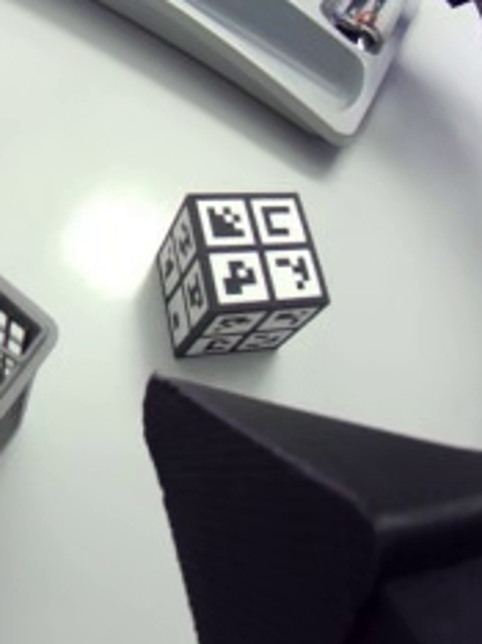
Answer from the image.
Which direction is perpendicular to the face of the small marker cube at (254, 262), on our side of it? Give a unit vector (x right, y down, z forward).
x=0.36, y=-0.37, z=-0.86
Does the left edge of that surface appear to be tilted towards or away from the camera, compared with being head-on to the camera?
Towards
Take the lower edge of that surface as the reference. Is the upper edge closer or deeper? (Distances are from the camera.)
Deeper
